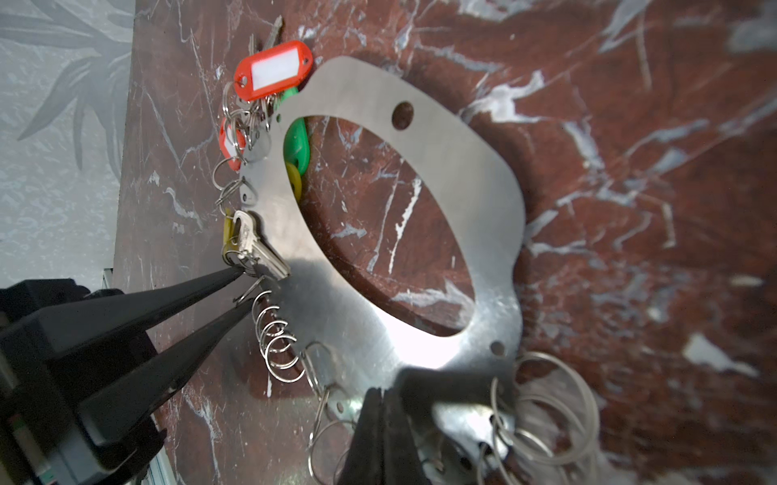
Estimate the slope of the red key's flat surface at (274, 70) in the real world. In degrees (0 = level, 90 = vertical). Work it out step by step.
Normal (right, down, forward): (-0.29, -0.05, -0.96)
Up: (-0.60, -0.03, -0.80)
Result: 20 degrees

